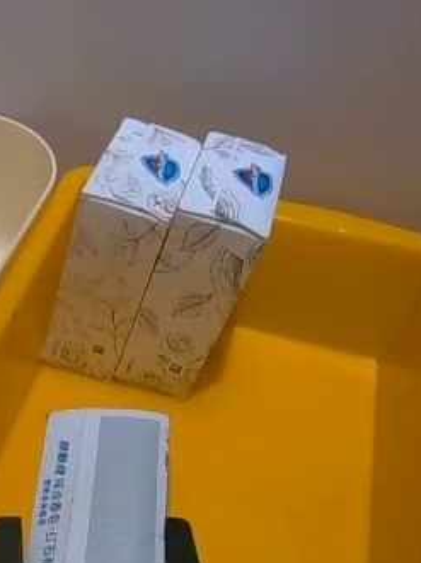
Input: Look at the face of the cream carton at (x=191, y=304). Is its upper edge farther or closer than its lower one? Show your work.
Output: Normal (right, down, forward): [-0.14, 0.60, -0.78]
Result: closer
